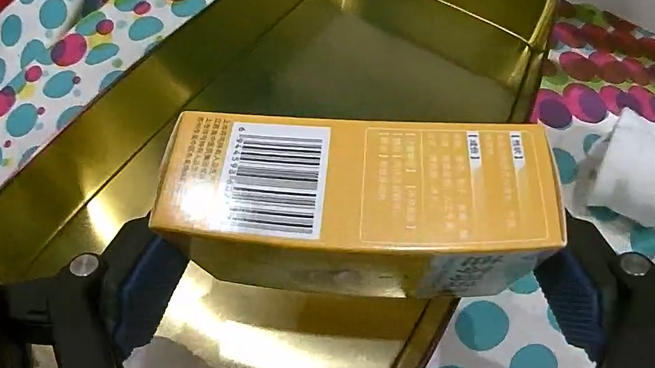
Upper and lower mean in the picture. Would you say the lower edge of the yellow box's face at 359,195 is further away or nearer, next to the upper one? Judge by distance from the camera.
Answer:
nearer
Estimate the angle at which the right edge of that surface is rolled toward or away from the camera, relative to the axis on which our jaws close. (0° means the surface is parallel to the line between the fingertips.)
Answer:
toward by 2°
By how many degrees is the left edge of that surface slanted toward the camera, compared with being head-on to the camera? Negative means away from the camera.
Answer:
-2
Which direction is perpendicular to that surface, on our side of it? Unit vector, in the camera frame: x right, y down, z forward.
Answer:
x=-0.09, y=-0.38, z=-0.92
